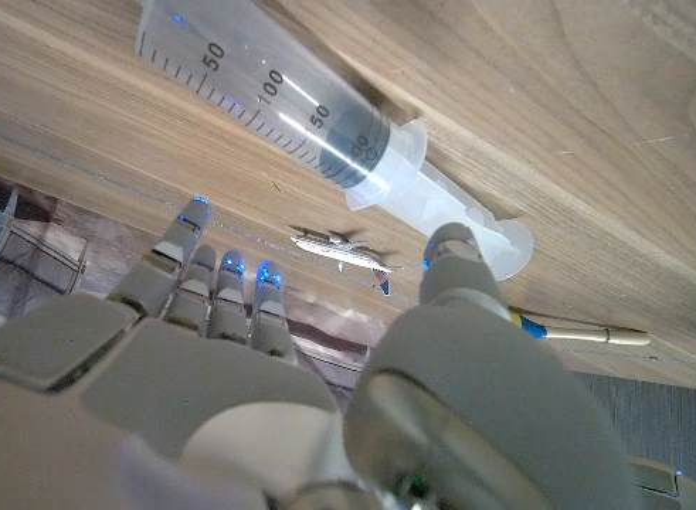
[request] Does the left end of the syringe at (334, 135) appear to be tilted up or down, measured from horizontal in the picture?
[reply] Up.
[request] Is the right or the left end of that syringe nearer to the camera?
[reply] The left end.
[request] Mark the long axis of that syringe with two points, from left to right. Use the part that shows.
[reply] (140, 13) and (531, 258)
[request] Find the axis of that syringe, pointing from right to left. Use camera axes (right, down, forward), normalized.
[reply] (-0.72, -0.30, -0.62)
